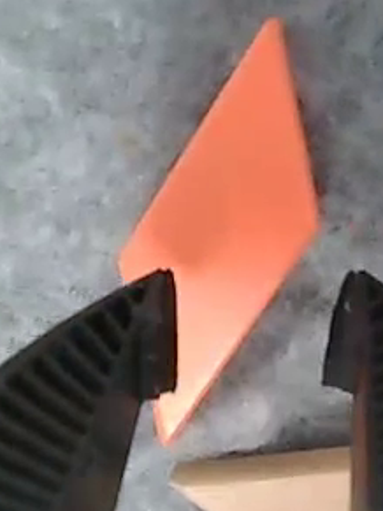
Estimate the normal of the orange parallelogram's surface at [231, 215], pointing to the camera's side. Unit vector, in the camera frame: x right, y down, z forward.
(-0.31, 0.18, -0.93)

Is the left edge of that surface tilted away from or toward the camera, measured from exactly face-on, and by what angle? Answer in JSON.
{"direction": "away", "degrees": 16}

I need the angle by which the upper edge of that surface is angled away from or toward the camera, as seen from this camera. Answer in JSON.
{"direction": "toward", "degrees": 8}

